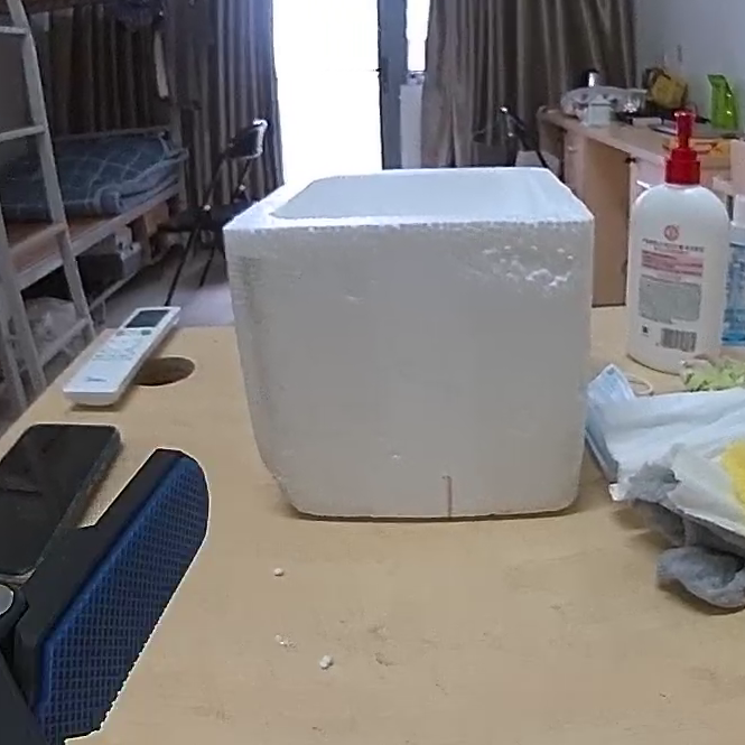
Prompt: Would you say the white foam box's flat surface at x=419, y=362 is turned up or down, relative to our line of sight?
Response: down

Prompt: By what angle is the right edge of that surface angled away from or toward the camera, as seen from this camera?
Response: 3 degrees toward

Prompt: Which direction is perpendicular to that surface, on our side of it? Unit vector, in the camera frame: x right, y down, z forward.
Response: [-0.11, 0.42, -0.90]

